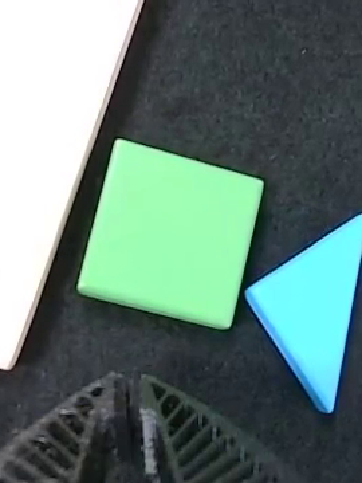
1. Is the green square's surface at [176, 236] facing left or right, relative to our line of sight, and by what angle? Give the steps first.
Normal (right, down, forward): (0.12, -0.16, -0.98)
Result: 7° right
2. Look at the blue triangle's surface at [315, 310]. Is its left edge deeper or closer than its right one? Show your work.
Normal (right, down, forward): (0.11, -0.16, -0.98)
Result: closer
